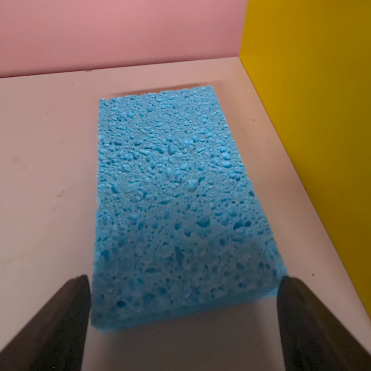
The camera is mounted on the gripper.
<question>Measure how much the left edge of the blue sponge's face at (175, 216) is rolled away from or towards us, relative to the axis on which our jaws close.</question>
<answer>Away by 1 degree</answer>
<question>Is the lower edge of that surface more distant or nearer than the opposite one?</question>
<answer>Nearer</answer>
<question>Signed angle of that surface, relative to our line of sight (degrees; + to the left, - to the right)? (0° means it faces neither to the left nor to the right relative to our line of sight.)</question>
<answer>2</answer>
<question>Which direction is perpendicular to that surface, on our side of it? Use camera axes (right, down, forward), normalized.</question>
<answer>(0.00, -0.56, -0.83)</answer>
